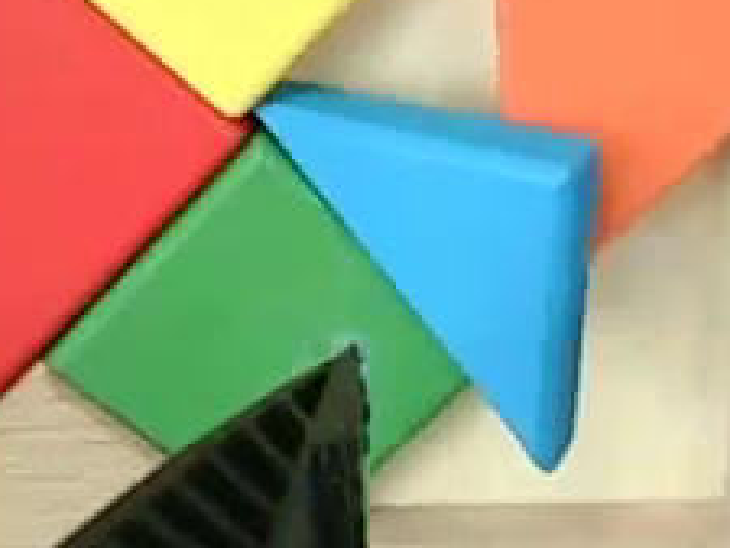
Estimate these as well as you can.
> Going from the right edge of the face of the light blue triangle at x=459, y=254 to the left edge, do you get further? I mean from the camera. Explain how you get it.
Normal (right, down, forward): (-0.38, 0.50, -0.78)
Result: Yep
